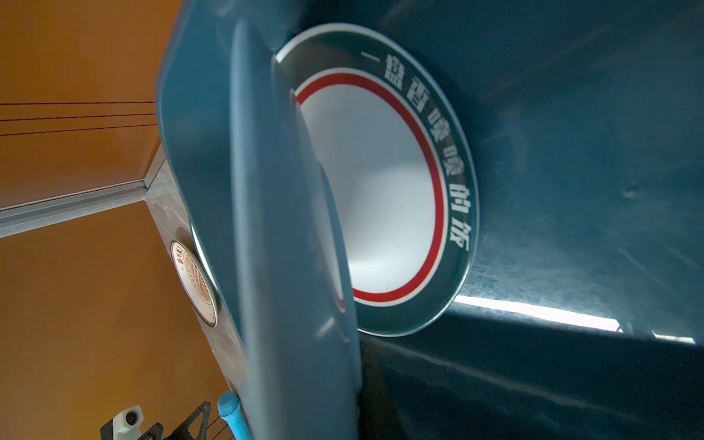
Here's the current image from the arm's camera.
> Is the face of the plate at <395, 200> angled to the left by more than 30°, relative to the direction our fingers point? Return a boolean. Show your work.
Normal (right, down, forward): x=-0.64, y=0.32, z=-0.70
Fingers: x=-0.04, y=-0.47, z=0.88
Result: true
